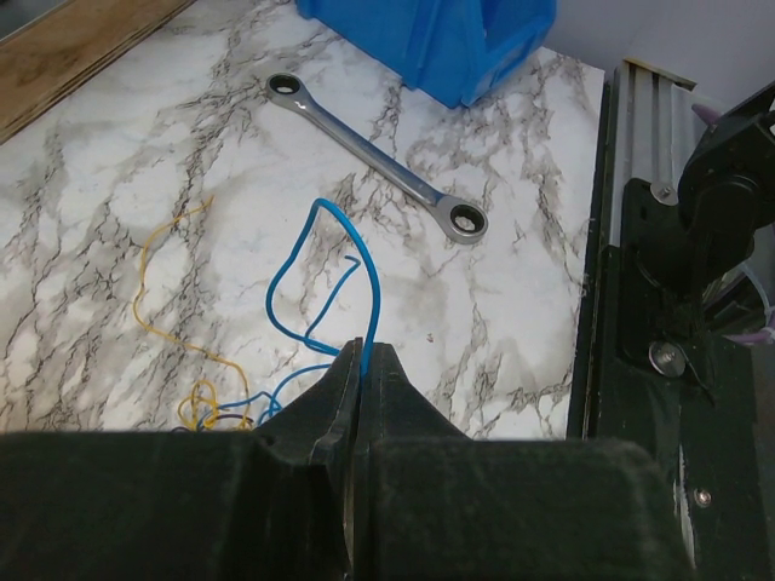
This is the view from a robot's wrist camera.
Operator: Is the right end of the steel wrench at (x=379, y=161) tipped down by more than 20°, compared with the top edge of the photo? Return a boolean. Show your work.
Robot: Ends: right (x=481, y=237); left (x=268, y=78)
Result: True
